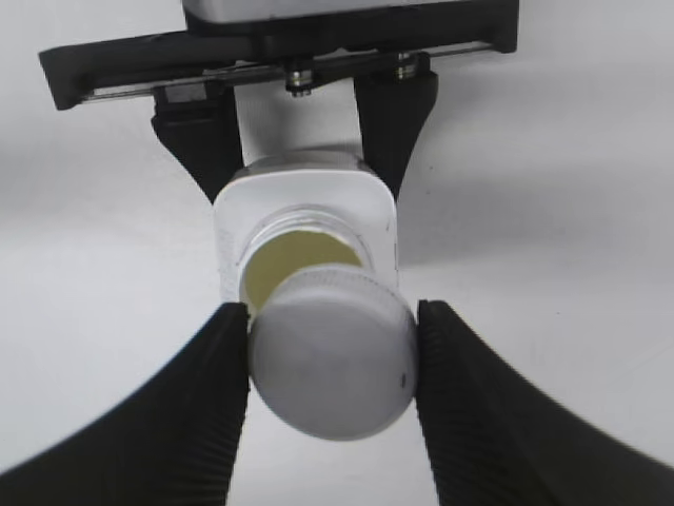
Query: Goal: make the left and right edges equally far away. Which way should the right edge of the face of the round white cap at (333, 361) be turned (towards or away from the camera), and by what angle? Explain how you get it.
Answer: Normal (right, down, forward): x=-0.13, y=0.29, z=-0.95
Result: turn it 9 deg away from the camera
